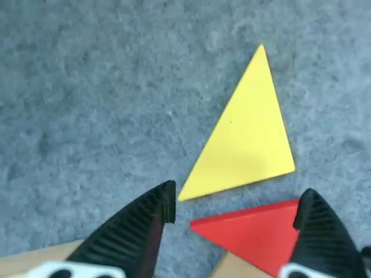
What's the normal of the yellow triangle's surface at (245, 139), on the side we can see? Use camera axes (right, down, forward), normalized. (-0.16, 0.15, -0.98)
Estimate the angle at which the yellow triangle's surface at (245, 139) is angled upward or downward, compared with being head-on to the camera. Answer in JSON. {"direction": "down", "degrees": 9}
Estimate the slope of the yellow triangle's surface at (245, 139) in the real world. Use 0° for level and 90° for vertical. 2°
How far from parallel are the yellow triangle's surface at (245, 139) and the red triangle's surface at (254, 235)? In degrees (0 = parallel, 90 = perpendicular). 2°
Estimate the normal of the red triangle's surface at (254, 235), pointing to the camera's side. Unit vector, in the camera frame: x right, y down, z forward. (-0.15, 0.19, -0.97)
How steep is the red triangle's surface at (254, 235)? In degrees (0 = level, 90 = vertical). 0°
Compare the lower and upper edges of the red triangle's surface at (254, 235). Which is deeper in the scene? the lower edge
